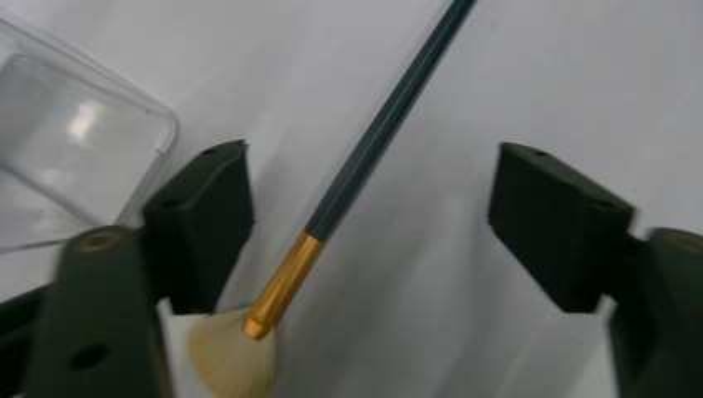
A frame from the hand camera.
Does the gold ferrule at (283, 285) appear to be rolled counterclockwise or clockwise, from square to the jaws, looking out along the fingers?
clockwise

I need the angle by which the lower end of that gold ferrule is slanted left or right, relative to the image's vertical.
left by 33°

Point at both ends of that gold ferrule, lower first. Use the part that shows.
(250, 336) and (313, 237)

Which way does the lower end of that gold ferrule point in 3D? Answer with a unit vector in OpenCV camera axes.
(-0.54, 0.84, -0.02)

